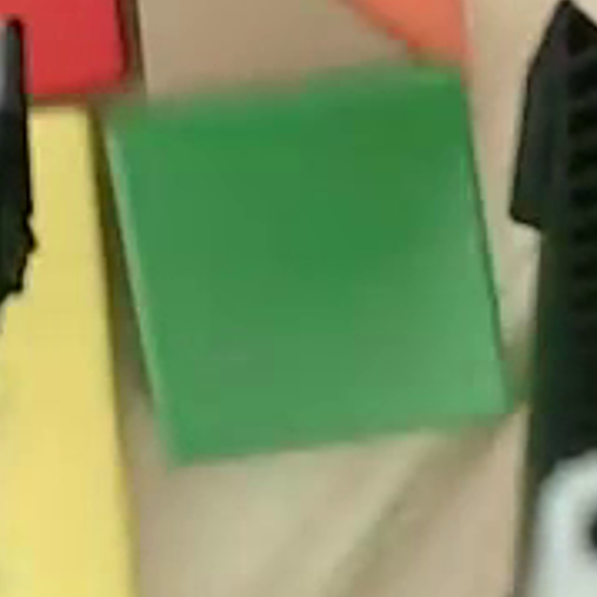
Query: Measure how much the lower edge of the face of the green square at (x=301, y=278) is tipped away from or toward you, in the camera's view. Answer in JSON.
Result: {"direction": "away", "degrees": 8}
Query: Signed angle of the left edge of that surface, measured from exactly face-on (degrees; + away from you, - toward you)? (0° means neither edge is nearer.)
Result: 0
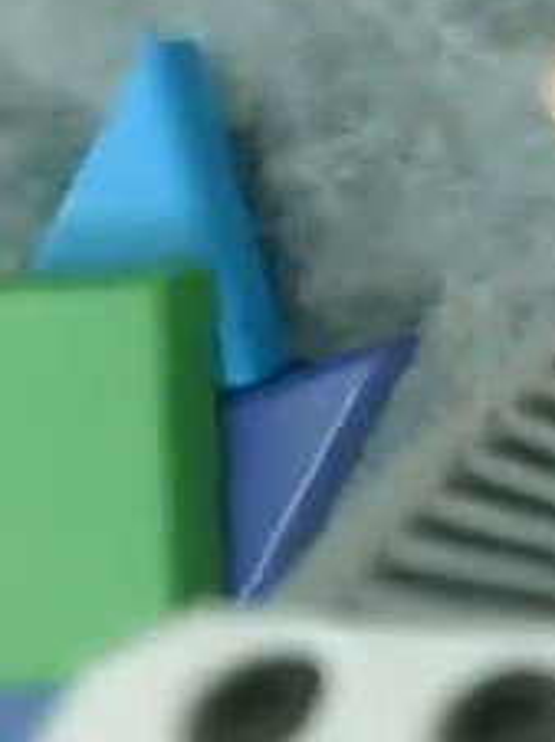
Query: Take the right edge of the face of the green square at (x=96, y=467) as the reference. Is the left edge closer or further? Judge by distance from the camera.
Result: Further.
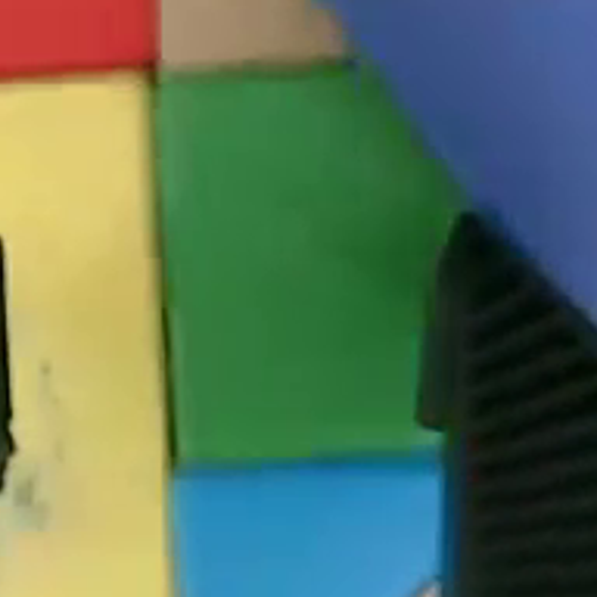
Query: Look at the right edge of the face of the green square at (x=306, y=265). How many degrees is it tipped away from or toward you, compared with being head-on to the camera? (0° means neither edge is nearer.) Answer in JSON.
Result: {"direction": "away", "degrees": 3}
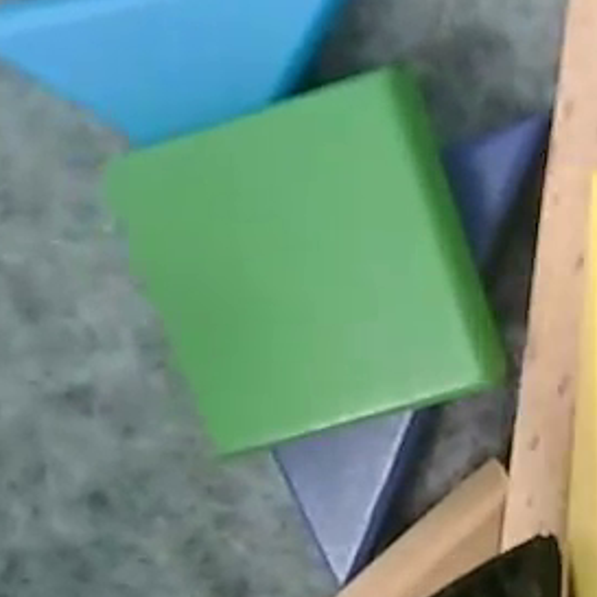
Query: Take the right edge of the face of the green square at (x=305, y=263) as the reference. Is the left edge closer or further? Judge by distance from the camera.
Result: Further.
